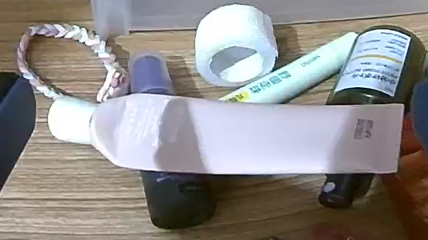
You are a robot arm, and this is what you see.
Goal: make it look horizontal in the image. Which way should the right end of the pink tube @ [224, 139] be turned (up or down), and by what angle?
Turn it up by 3°
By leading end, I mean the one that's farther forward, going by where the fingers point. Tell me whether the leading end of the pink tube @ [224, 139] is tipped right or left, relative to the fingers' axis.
Left
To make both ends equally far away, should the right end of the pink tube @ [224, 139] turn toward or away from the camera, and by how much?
Turn it away from the camera by 29°
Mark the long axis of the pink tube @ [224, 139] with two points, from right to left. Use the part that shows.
[403, 140] and [45, 119]
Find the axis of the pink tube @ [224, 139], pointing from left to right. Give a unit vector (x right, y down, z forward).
(0.90, 0.04, -0.43)
